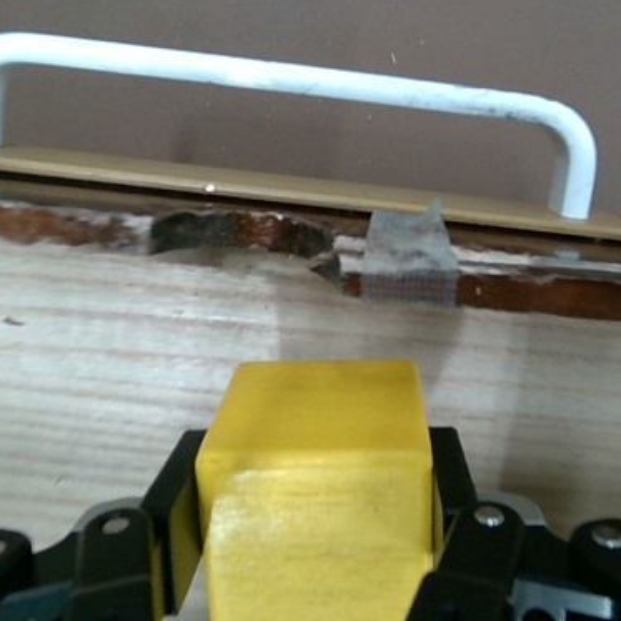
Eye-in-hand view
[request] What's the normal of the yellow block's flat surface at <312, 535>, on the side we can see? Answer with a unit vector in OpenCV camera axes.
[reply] [-0.06, 0.29, -0.95]
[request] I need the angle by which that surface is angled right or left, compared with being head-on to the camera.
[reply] left by 4°
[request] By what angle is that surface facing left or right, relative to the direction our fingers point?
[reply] 0°
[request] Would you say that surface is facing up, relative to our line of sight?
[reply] no
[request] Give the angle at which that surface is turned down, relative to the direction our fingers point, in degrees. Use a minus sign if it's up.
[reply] 3
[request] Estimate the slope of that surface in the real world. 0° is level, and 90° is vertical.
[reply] 7°
